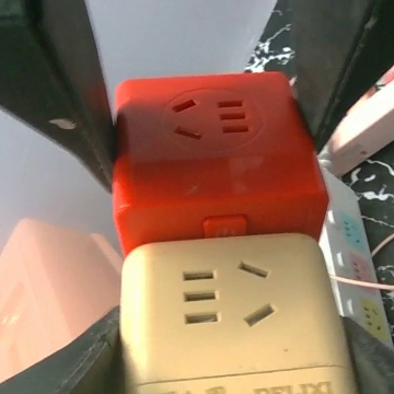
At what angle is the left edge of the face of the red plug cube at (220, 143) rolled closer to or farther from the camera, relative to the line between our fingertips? Closer to the camera by 3 degrees.
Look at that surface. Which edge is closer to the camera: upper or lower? The lower edge.
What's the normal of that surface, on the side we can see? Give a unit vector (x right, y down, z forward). x=-0.03, y=-0.67, z=-0.74
